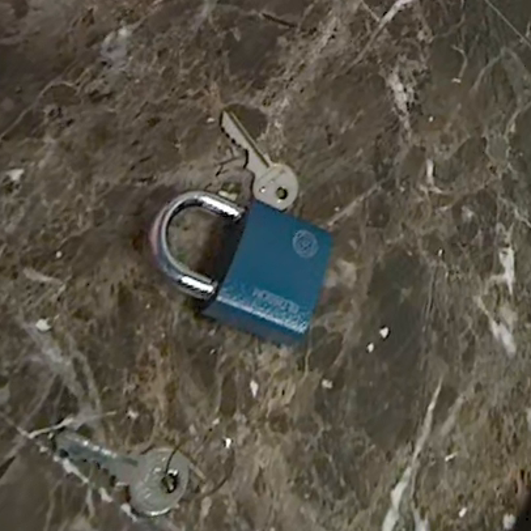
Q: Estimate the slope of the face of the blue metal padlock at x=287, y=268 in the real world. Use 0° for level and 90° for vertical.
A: 3 degrees
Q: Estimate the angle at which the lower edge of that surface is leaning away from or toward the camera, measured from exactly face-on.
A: 22 degrees toward the camera
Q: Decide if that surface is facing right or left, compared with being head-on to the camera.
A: Right
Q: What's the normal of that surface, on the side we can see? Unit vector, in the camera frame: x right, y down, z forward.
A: (0.45, -0.34, -0.83)
